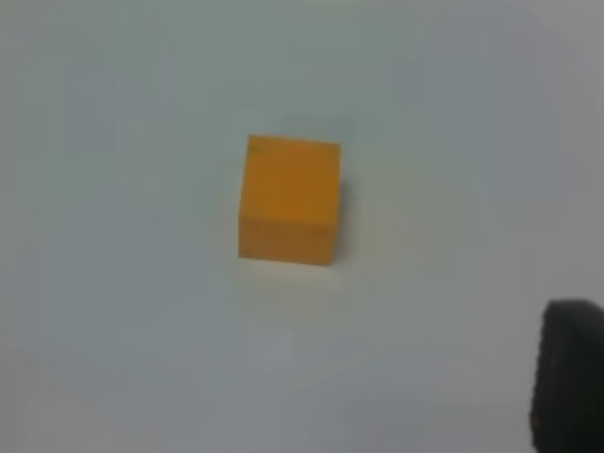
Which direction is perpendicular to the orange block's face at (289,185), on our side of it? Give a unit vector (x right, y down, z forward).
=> x=0.09, y=-0.44, z=-0.89
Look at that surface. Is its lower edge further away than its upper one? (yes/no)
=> No
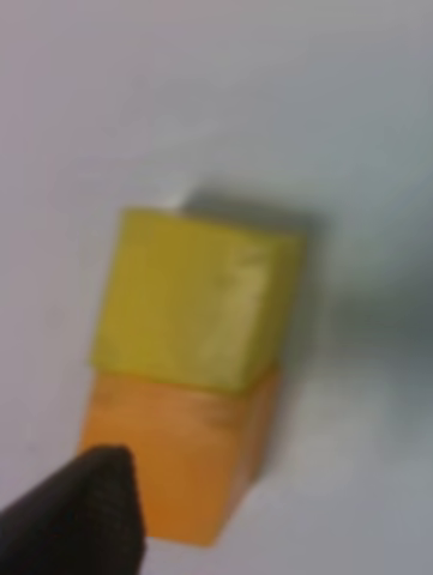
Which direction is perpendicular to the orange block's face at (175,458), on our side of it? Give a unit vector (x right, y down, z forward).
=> x=-0.23, y=0.04, z=-0.97
